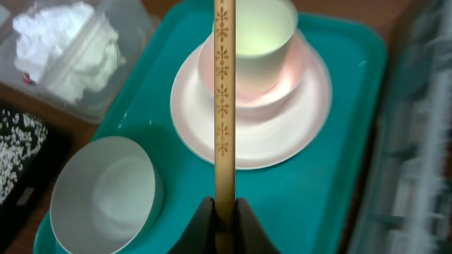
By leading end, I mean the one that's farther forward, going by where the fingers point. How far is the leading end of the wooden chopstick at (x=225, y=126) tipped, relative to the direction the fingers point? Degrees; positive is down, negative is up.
-66

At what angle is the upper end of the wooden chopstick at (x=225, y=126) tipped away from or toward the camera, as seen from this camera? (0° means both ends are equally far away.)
1° toward.

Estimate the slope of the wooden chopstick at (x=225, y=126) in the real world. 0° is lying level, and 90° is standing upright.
21°.

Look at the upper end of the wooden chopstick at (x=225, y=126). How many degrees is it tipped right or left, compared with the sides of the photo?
0°.

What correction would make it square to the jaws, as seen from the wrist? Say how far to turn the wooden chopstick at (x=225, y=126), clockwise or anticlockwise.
0°.

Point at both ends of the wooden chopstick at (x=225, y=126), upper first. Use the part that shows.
(x=225, y=0) and (x=224, y=252)

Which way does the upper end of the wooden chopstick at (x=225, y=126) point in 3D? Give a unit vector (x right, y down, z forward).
(0.00, -1.00, -0.01)

